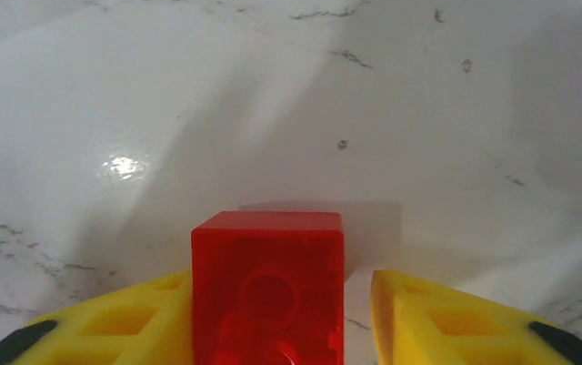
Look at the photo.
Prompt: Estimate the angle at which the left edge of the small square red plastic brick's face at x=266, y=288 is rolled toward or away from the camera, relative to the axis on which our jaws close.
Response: away from the camera by 3 degrees

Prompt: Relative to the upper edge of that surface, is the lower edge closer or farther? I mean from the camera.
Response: farther

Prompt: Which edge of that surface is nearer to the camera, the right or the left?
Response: the right edge

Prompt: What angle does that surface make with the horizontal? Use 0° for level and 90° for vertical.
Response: 3 degrees

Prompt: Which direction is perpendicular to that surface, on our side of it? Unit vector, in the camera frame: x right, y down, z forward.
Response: [-0.07, 0.13, -0.99]

